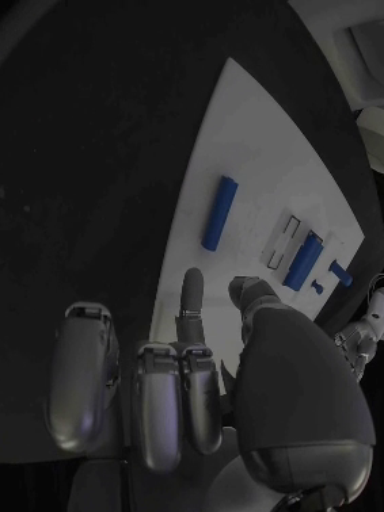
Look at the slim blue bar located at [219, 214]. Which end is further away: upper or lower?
The lower end.
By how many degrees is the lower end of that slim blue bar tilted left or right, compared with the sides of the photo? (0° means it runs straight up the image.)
18 degrees left.
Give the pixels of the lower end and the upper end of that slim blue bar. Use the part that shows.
[208, 249] and [230, 179]
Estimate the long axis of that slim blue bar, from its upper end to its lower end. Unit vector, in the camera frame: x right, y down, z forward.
(-0.29, 0.89, 0.36)
